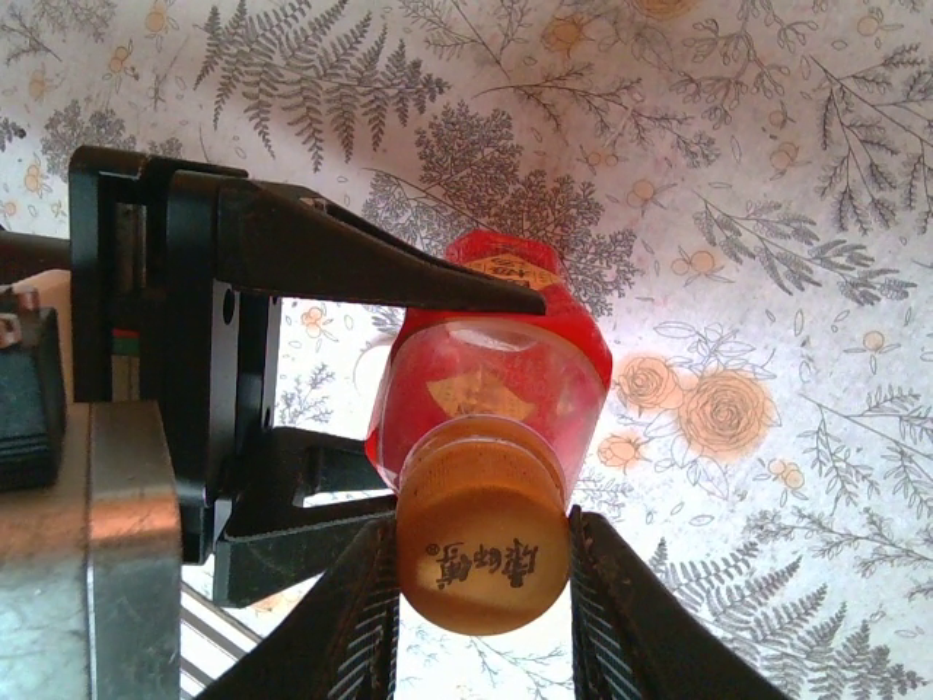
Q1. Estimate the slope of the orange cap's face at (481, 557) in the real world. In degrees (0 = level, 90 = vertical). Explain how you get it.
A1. Normal (right, down, forward): (0.00, 0.18, -0.98)
Up: (-0.21, 0.05, -0.98)
Result: 14°

